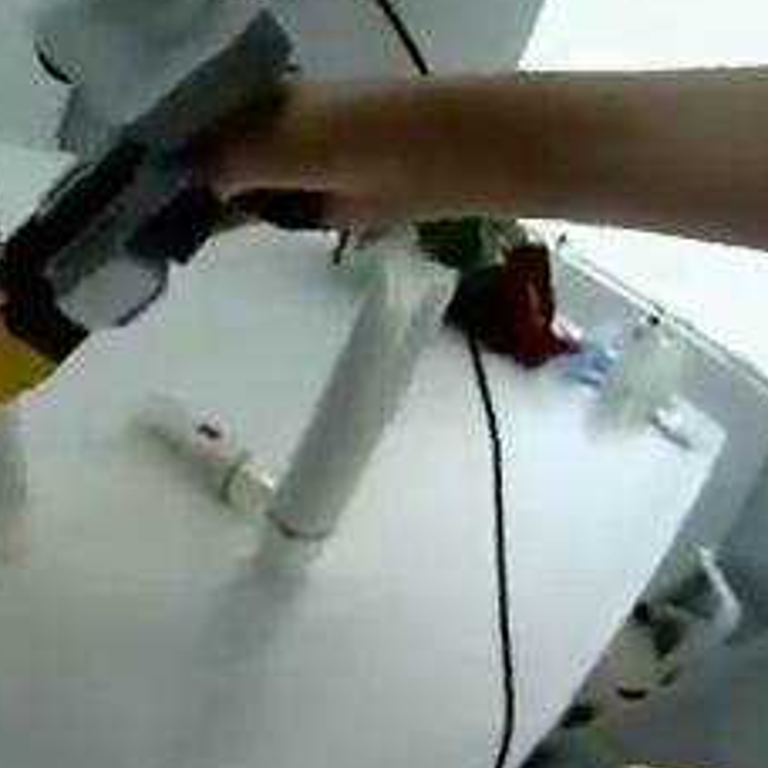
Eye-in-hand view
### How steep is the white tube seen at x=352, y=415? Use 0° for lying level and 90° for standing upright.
88°

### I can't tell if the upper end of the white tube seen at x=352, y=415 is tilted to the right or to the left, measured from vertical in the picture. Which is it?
Right

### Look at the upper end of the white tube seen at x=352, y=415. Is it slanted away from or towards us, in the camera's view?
Towards

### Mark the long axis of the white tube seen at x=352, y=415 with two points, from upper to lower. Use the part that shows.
x=427, y=258 and x=273, y=570

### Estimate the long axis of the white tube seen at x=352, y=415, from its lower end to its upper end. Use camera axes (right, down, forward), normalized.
[0.43, -0.86, -0.27]

